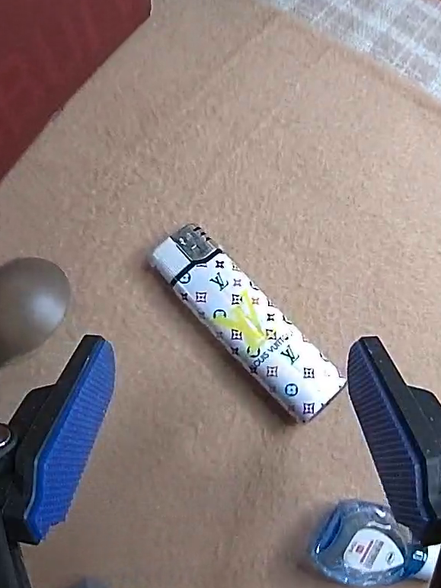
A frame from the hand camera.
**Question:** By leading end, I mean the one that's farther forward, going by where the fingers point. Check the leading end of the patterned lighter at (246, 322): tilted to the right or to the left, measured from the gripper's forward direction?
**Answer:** Left.

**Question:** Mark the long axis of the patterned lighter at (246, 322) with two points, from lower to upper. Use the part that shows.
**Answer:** (326, 405) and (167, 236)

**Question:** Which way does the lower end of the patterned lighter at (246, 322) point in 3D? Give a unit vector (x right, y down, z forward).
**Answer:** [0.67, 0.72, -0.19]

